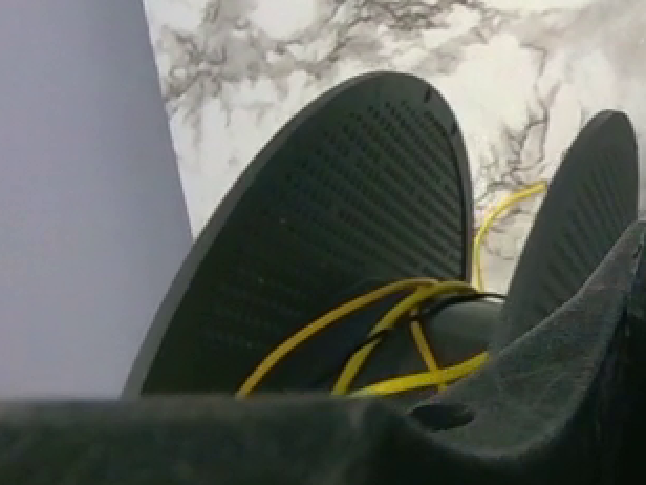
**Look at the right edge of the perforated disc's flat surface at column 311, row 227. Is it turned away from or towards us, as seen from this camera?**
Away

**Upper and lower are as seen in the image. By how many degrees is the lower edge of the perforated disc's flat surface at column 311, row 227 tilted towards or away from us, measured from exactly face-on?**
Away by 10°

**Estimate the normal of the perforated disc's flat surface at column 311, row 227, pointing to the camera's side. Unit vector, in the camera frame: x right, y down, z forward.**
(0.75, 0.12, -0.65)

